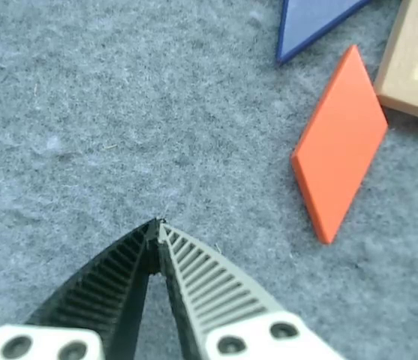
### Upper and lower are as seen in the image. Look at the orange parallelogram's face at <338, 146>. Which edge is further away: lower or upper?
Upper.

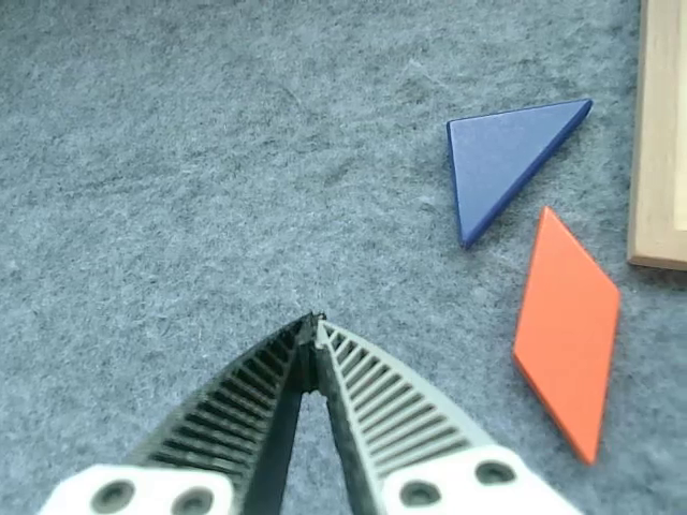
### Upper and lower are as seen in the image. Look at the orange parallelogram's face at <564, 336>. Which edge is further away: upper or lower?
Upper.

